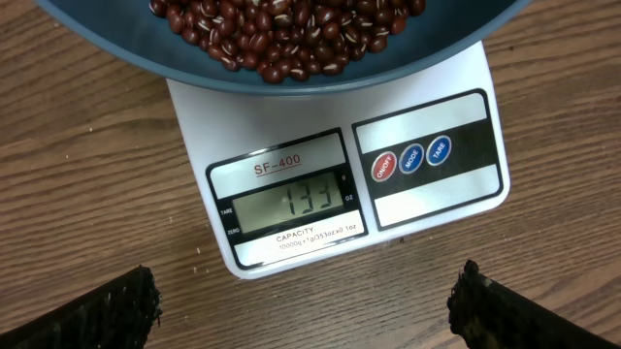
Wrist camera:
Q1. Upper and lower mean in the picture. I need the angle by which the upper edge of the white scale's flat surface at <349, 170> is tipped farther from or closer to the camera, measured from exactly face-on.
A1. Closer to the camera by 7°

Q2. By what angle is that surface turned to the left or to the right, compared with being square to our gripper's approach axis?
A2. To the right by 4°

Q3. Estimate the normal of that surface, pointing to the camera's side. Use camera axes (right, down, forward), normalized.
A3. (0.06, 0.13, -0.99)

